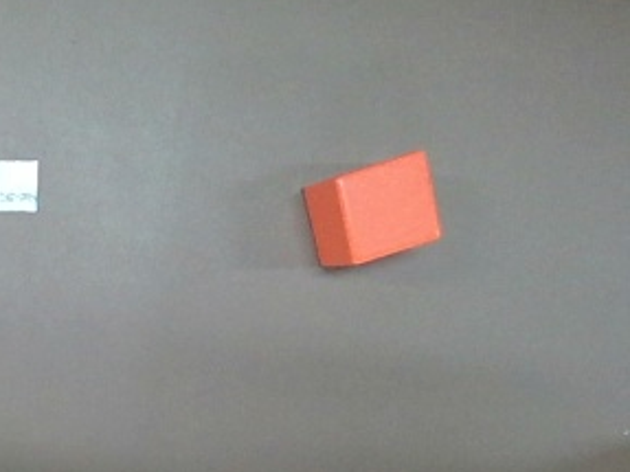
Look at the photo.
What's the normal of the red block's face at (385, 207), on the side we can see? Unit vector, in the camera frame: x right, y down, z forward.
x=0.35, y=-0.05, z=-0.94
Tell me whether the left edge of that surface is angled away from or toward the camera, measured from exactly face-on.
Toward
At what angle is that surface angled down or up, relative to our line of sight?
Up by 5 degrees
